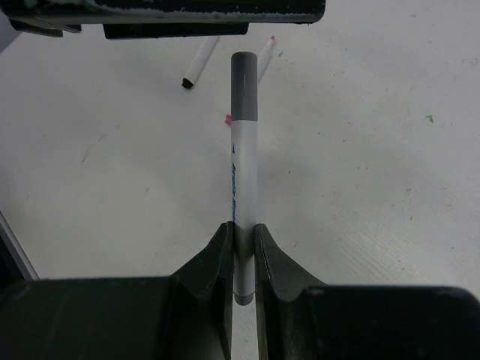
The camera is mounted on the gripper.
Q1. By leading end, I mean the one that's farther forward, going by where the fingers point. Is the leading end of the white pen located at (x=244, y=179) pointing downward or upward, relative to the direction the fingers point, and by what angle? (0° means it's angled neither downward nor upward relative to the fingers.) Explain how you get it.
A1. Ends: upper (x=244, y=52); lower (x=244, y=304)
Axis, lower to upper (right, down, forward): x=0.00, y=-1.00, z=-0.07
Fingers: x=0.01, y=-0.76, z=0.65
Result: 45 degrees up

